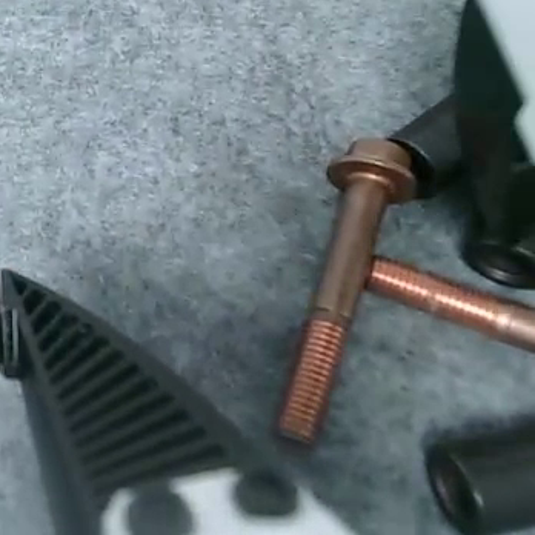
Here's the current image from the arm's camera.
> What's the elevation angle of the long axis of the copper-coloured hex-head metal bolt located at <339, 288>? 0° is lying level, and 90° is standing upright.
5 degrees
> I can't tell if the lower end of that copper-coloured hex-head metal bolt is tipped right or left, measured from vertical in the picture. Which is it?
left
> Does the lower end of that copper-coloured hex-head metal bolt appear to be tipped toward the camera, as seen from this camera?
yes
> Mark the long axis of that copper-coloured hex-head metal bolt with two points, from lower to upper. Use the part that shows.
<294, 440> and <383, 139>
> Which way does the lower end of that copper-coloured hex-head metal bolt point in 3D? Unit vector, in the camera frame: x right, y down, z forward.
[-0.31, 0.90, -0.31]
